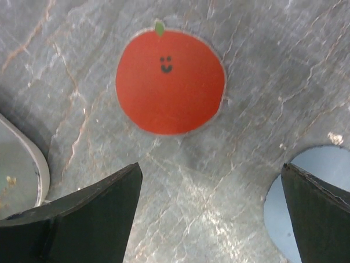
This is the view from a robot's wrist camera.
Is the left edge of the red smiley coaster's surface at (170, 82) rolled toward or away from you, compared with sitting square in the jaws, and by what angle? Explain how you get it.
Normal (right, down, forward): [-0.37, 0.09, -0.93]
Line between the fingertips: [0.99, 0.00, -0.15]
Result: 13 deg away.
